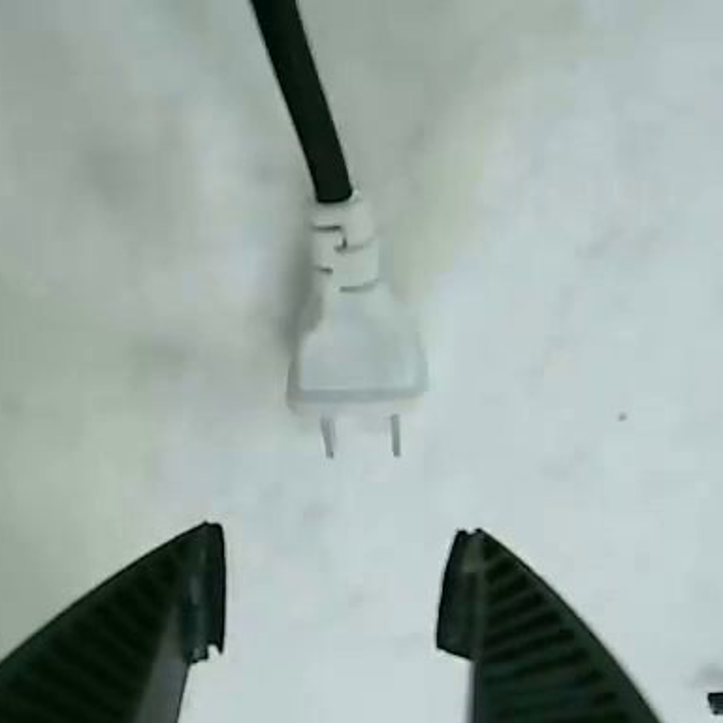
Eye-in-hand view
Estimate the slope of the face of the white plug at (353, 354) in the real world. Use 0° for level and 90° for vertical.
4 degrees
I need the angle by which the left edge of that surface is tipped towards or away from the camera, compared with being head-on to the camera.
3 degrees away
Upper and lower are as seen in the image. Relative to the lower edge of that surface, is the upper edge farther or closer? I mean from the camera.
closer
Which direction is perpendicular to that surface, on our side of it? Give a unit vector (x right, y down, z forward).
[-0.04, 0.51, -0.86]
